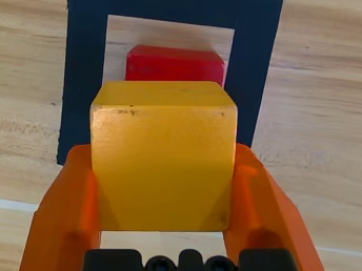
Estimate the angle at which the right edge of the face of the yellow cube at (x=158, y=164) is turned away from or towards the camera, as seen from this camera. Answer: 1 degree away
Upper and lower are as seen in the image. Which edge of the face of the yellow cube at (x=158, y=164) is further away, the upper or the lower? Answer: Lower
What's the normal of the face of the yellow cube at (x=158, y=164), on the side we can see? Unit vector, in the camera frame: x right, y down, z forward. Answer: x=0.07, y=0.31, z=-0.95
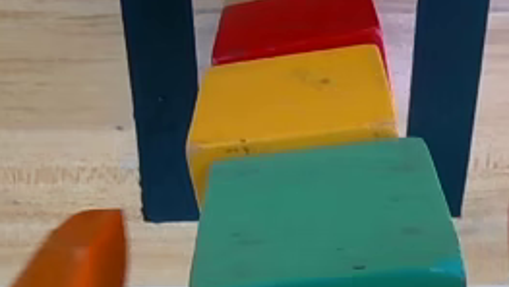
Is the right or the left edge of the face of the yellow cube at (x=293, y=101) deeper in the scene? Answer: Left
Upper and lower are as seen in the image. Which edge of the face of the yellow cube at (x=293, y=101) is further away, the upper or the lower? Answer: Upper
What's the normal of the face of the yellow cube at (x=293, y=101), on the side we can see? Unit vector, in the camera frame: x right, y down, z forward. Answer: x=-0.17, y=-0.86, z=-0.49
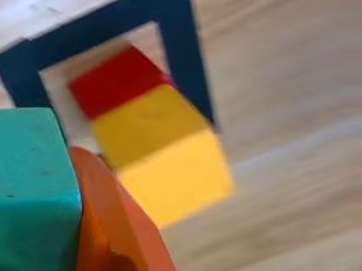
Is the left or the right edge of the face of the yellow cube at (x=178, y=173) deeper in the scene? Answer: Right
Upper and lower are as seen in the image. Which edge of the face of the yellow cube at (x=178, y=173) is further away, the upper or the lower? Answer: Lower
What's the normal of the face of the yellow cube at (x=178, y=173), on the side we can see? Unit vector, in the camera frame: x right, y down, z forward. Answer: x=0.42, y=0.48, z=-0.77
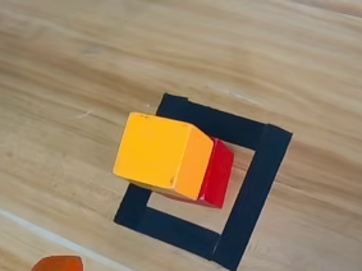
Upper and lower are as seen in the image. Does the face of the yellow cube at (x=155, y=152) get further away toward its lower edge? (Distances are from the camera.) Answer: Nope
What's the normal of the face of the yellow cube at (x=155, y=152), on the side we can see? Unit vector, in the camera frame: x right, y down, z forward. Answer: x=-0.37, y=-0.28, z=-0.89
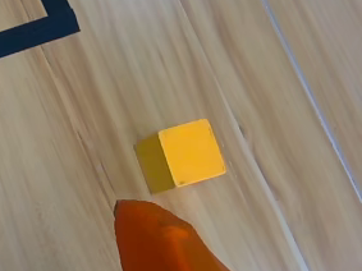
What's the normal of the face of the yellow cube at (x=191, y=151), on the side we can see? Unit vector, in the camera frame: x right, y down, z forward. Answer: x=0.45, y=-0.23, z=-0.86
